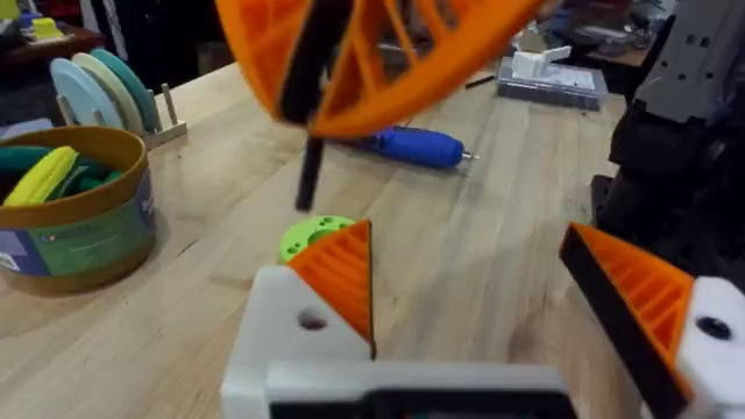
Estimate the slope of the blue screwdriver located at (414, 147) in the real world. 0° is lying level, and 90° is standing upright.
5°
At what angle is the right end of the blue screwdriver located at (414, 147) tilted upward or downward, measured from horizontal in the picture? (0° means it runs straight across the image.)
downward by 7°
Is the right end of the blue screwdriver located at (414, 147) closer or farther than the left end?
closer
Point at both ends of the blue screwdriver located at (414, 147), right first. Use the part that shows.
(478, 155) and (352, 139)
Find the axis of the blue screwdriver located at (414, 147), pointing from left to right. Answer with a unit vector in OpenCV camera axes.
(0.94, 0.17, -0.29)
